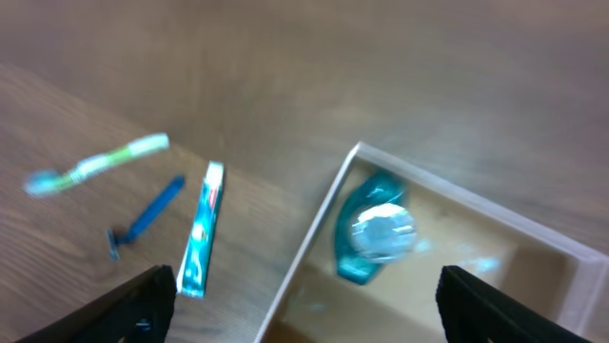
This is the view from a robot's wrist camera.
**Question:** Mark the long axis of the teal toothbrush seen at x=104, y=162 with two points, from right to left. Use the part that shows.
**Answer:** x=167, y=135 and x=27, y=194

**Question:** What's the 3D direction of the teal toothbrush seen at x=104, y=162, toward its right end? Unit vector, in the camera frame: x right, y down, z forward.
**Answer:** x=0.93, y=-0.36, z=-0.07

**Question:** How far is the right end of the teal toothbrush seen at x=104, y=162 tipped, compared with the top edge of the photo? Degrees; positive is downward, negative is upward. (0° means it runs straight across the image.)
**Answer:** -23

